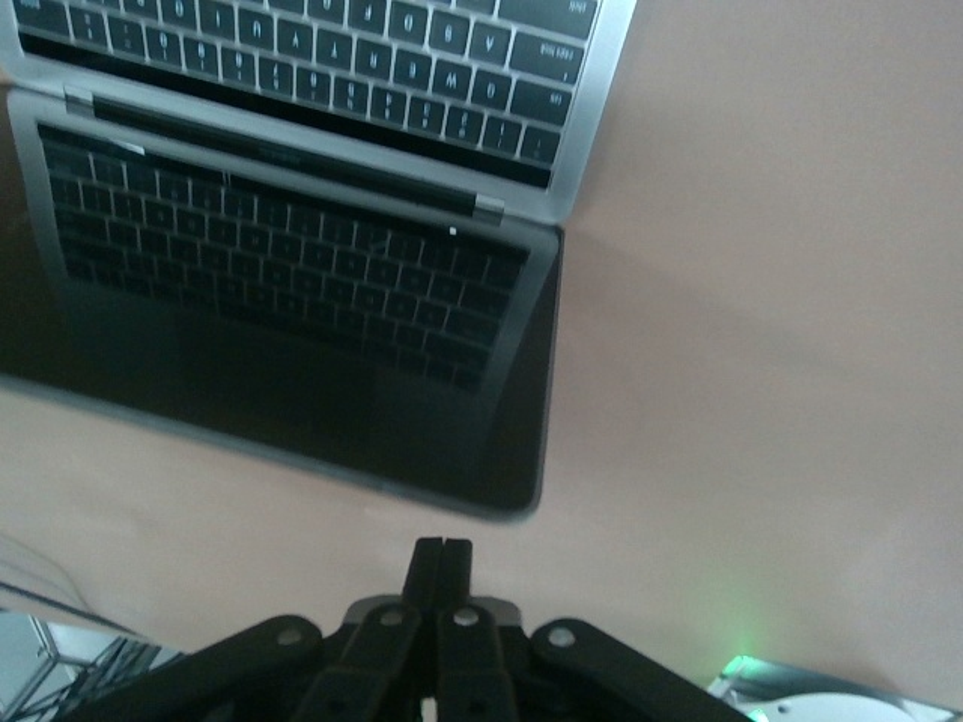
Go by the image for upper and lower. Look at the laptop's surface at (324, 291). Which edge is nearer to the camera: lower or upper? The lower edge.
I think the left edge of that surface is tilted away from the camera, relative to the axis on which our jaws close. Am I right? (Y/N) N
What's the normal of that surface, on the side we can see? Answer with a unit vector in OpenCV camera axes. (0.17, -0.78, -0.60)
